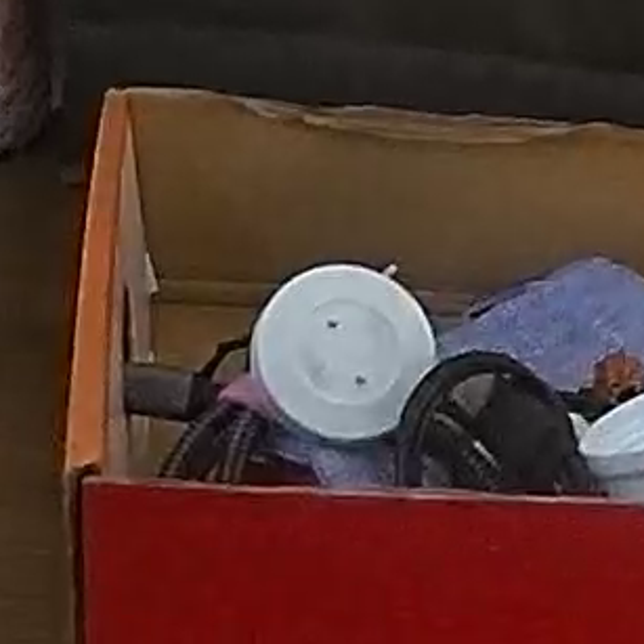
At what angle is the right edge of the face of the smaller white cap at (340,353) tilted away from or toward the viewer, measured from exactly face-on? 8 deg away
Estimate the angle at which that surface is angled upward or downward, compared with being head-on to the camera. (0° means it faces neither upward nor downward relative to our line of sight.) 14 deg up
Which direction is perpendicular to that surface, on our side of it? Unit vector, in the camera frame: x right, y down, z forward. x=0.12, y=-0.26, z=-0.96
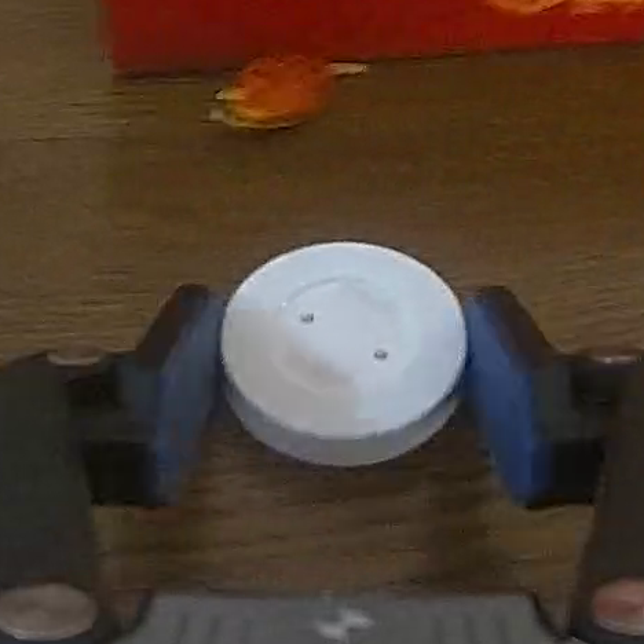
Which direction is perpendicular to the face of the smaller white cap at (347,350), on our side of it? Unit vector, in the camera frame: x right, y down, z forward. x=-0.04, y=-0.54, z=-0.84
